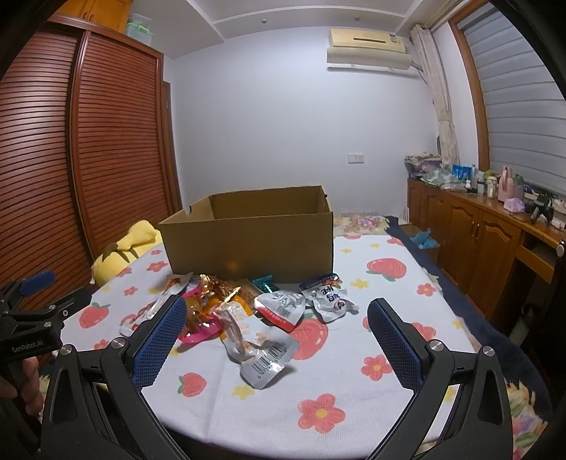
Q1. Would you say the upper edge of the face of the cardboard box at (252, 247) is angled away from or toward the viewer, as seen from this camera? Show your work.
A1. Normal (right, down, forward): [-0.10, 0.40, -0.91]
Result: toward

